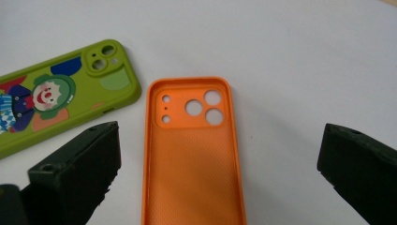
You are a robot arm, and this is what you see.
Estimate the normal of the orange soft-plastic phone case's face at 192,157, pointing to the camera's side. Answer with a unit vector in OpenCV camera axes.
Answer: x=-0.03, y=-0.39, z=-0.92
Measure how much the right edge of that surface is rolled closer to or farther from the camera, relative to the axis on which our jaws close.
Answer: 2° closer
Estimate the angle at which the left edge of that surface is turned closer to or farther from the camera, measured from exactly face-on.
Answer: 3° farther
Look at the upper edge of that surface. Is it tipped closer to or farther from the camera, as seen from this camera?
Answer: farther
